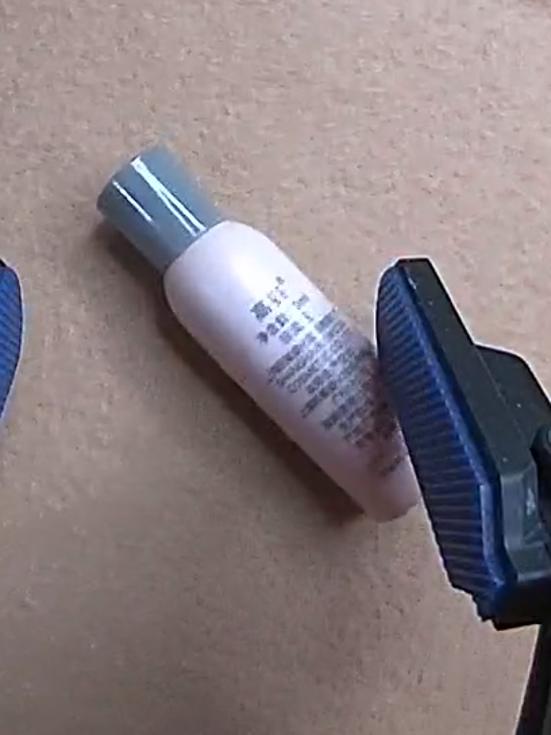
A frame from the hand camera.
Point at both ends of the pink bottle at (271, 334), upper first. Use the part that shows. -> (125, 164) and (420, 499)
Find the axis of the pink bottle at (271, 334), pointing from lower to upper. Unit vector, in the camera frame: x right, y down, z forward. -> [-0.65, -0.76, 0.02]
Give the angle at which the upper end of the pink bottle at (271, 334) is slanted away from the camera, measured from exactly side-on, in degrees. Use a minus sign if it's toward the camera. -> 3
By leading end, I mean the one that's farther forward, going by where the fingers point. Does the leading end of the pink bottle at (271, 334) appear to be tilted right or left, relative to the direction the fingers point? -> Left
